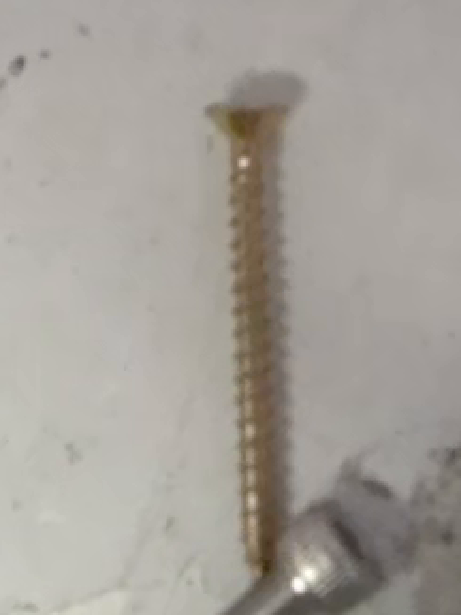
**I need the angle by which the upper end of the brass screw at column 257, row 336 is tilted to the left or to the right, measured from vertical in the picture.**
Left by 2°.

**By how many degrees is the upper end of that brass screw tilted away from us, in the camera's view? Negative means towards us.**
1

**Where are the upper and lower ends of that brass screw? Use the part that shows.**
column 249, row 103 and column 266, row 576

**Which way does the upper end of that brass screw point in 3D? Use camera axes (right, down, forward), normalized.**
[-0.04, -1.00, 0.05]

